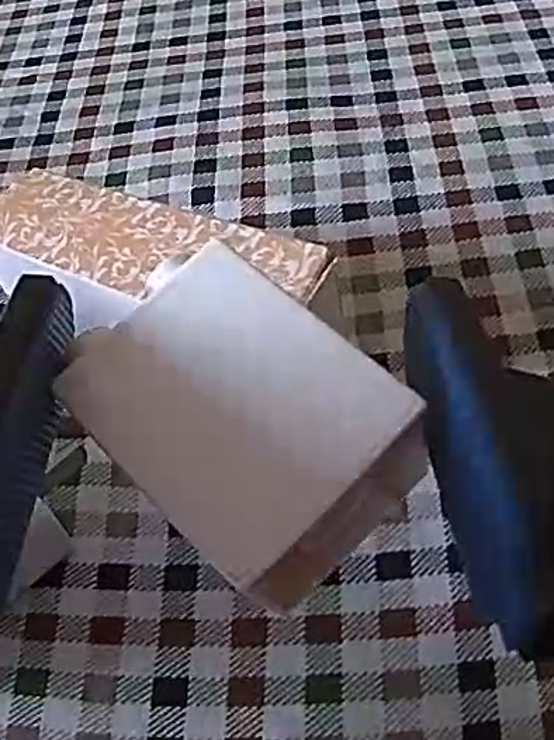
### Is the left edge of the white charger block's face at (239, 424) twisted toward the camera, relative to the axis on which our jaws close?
no

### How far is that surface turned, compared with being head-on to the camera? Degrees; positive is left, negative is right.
13

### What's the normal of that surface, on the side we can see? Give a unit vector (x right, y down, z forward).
[-0.18, -0.34, -0.92]

